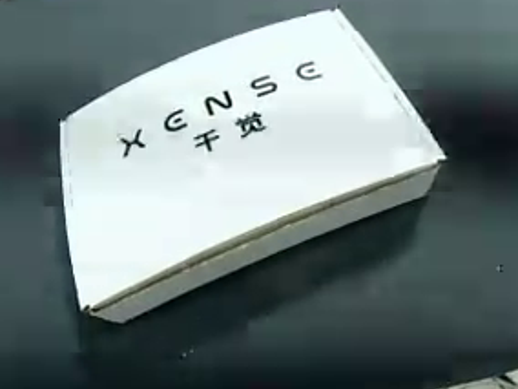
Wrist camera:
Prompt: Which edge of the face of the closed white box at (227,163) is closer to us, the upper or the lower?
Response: lower

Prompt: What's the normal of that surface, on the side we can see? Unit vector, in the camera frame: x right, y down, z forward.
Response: x=-0.16, y=-0.45, z=-0.88

